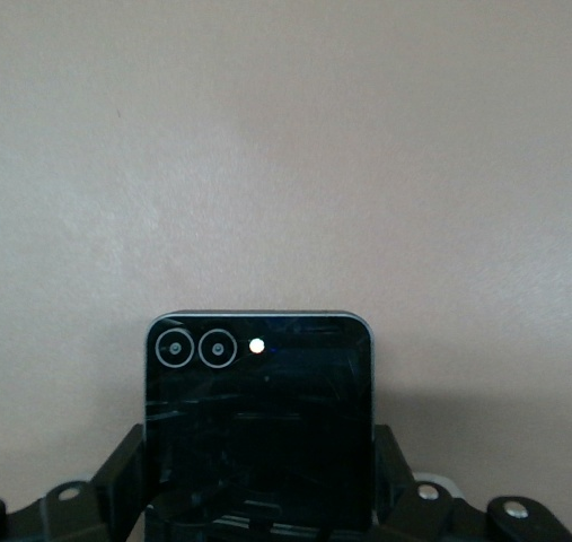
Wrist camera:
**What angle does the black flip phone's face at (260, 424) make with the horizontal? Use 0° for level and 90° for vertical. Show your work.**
Normal (right, down, forward): x=0.00, y=-0.07, z=-1.00
Up: x=0.07, y=-0.11, z=-0.99
Result: 5°.

